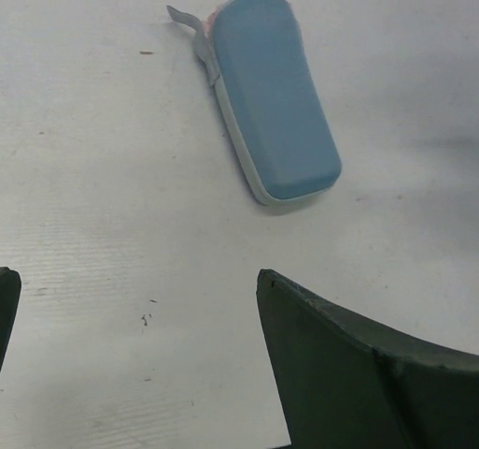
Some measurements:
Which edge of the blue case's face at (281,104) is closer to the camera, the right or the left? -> left
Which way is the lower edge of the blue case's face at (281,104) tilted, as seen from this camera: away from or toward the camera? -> toward
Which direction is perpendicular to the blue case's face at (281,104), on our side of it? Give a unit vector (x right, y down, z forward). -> (0.35, -0.15, -0.93)
